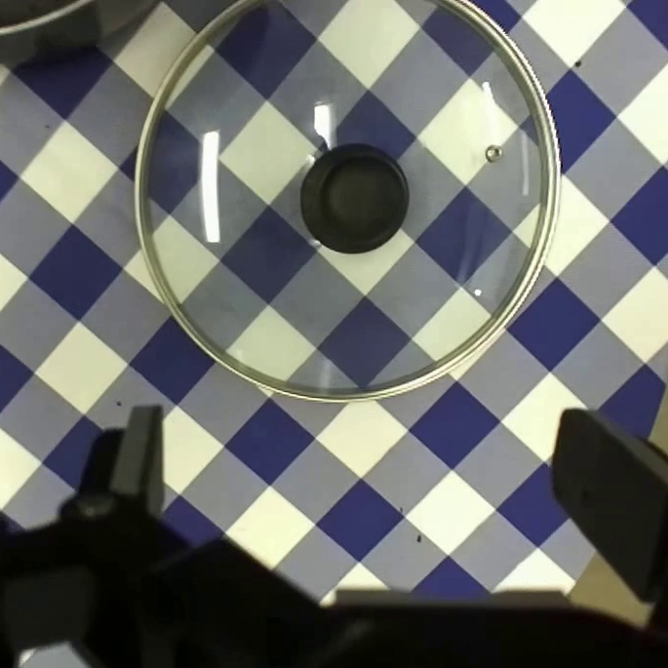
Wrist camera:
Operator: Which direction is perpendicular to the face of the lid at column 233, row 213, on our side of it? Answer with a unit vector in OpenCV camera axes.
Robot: (0.15, 0.18, -0.97)
